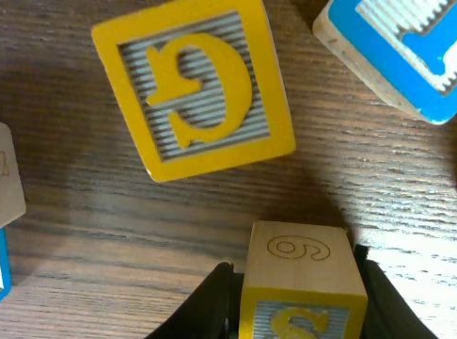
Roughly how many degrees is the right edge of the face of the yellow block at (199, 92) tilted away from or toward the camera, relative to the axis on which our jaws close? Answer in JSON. {"direction": "toward", "degrees": 1}
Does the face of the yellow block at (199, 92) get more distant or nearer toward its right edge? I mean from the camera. Nearer
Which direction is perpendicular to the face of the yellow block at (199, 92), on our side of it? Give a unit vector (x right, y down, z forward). (-0.18, 0.27, -0.94)
